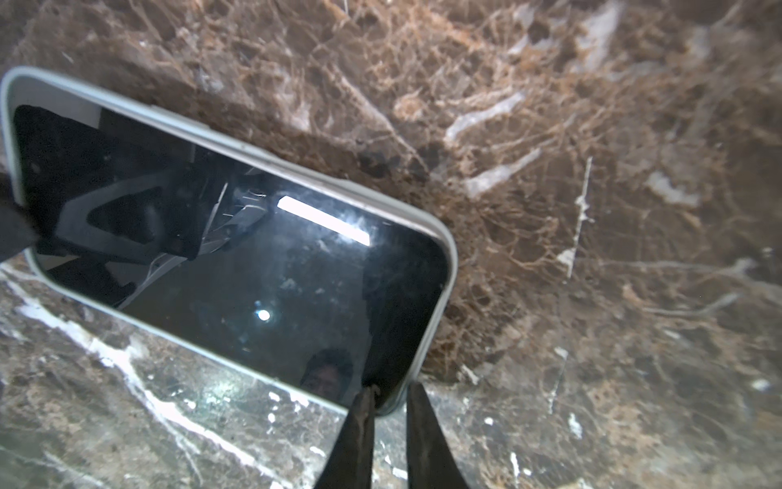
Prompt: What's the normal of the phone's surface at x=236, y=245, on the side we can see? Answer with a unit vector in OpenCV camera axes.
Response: x=-0.11, y=0.23, z=-0.97

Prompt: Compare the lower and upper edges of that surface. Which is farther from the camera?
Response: lower

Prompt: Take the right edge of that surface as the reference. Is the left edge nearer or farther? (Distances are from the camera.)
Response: farther

